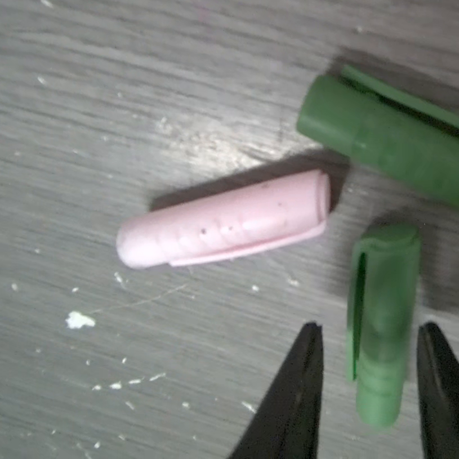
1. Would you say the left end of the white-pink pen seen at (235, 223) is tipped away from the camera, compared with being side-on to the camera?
Yes
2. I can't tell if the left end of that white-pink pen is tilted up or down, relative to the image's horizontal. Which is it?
Down
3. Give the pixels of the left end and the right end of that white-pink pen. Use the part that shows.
(117, 253) and (333, 199)
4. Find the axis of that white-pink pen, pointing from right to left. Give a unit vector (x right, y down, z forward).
x=-0.80, y=0.16, z=0.58
